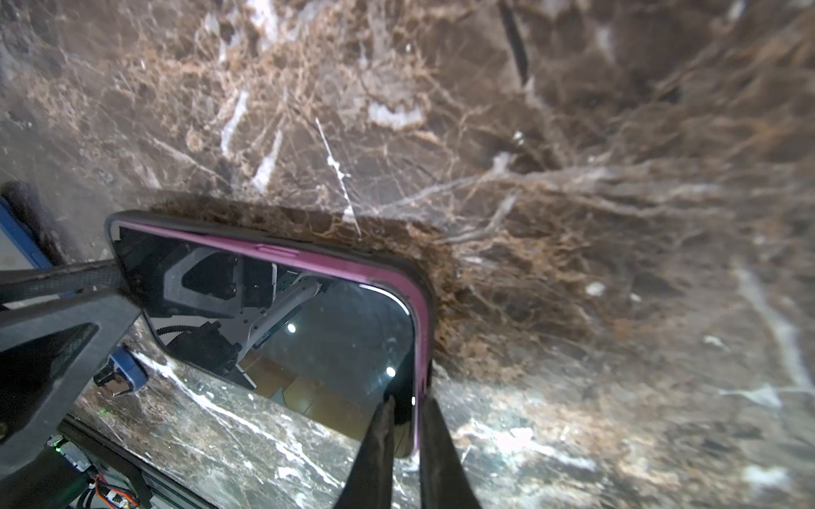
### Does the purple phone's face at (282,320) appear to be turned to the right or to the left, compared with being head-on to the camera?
left

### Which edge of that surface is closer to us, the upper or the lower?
upper

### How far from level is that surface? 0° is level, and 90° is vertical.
1 deg

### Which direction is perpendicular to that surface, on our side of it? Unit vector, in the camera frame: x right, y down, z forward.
x=-0.36, y=0.39, z=-0.85

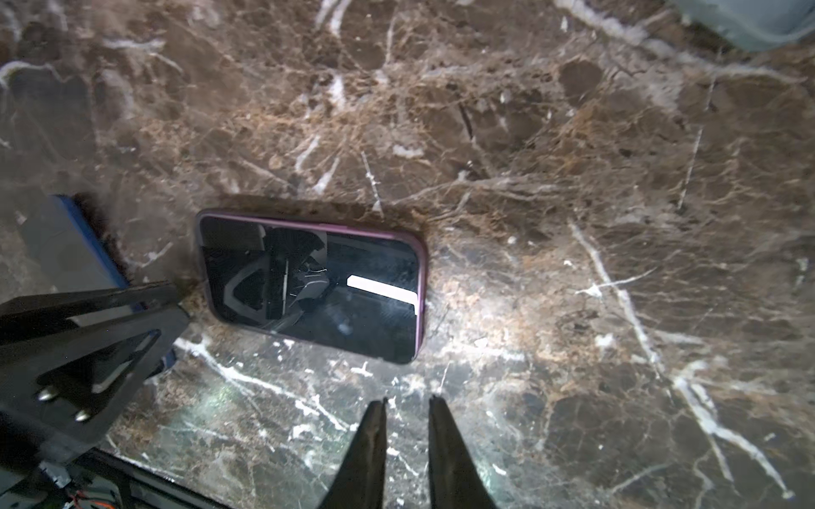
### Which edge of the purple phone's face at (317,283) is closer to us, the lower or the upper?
upper

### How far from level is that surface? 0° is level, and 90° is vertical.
2 deg

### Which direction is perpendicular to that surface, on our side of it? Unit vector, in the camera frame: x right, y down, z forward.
x=-0.23, y=0.30, z=-0.93

